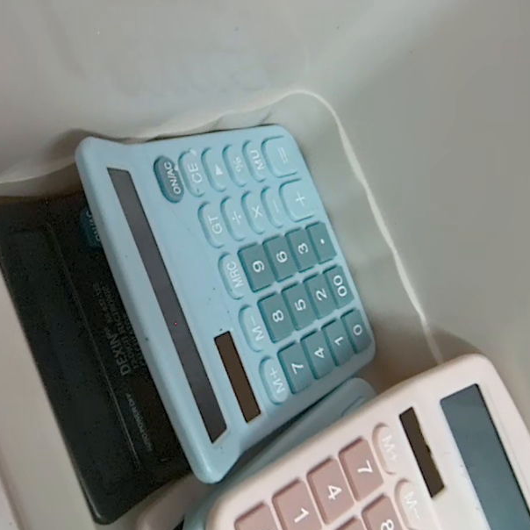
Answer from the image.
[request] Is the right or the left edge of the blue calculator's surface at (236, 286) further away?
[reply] the right edge
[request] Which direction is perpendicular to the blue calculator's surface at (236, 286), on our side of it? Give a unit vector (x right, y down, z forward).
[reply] (0.72, -0.28, -0.64)
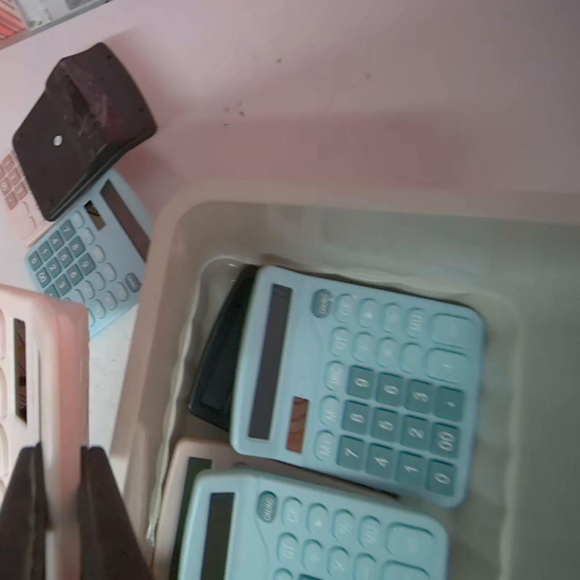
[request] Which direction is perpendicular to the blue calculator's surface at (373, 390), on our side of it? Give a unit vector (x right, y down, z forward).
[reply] (0.39, -0.11, -0.92)
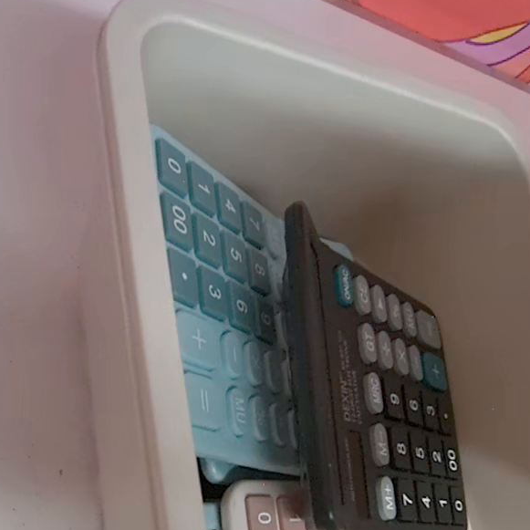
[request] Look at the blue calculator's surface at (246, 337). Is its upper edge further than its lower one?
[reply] yes
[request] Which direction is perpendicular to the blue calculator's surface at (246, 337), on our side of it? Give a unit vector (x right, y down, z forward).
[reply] (0.79, -0.36, -0.50)
